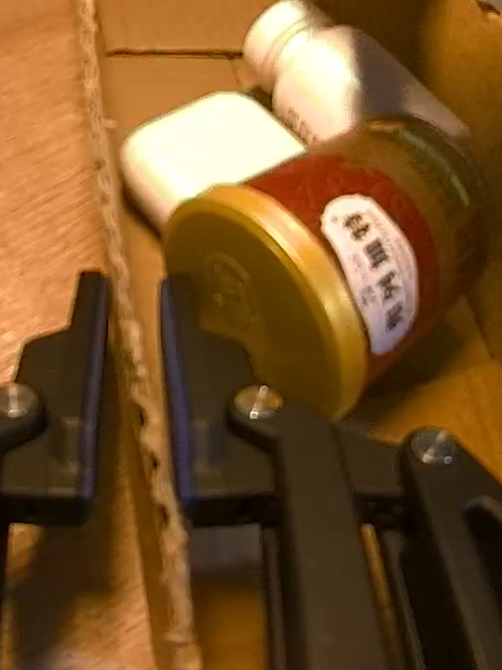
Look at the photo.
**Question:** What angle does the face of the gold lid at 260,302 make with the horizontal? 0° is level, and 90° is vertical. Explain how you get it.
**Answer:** Normal (right, down, forward): x=-0.66, y=0.45, z=-0.60
Up: x=0.30, y=-0.42, z=-0.85
Result: 83 deg

